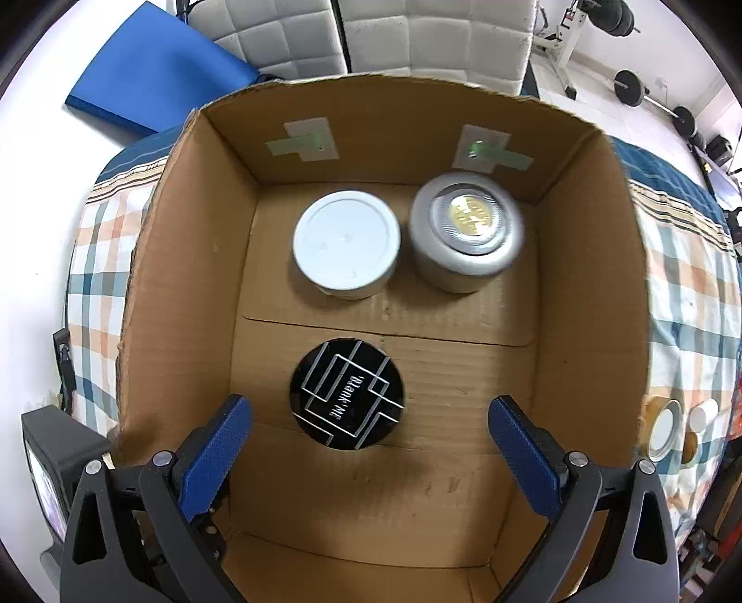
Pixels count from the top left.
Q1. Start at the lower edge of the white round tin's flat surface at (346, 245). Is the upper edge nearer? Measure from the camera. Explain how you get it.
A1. Normal (right, down, forward): [-0.07, -0.15, -0.99]
Result: no

